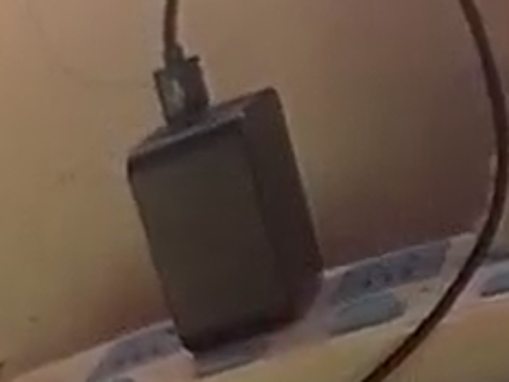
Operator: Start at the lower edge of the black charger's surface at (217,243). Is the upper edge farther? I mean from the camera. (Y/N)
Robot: N
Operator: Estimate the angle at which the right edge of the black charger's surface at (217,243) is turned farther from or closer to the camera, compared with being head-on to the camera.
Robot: 11 deg closer to the camera.
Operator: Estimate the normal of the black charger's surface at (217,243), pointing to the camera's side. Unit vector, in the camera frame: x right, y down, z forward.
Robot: (-0.16, 0.28, -0.95)
